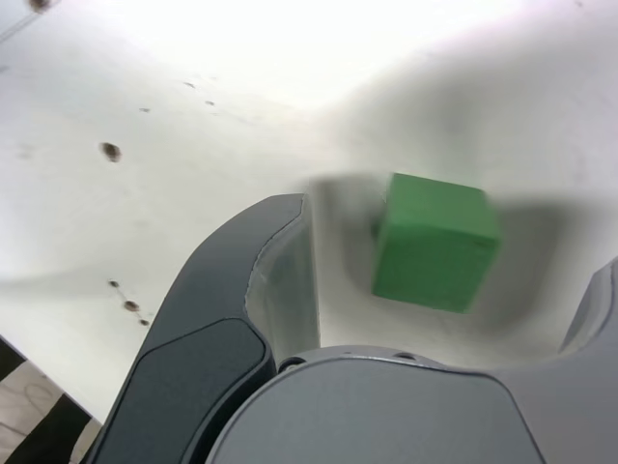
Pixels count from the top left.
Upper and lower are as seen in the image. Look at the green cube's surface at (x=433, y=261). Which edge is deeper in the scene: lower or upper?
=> Lower.
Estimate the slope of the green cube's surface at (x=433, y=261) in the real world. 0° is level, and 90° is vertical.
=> 2°.
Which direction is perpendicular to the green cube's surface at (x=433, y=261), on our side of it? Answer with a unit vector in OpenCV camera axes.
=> (-0.19, 0.53, -0.83)
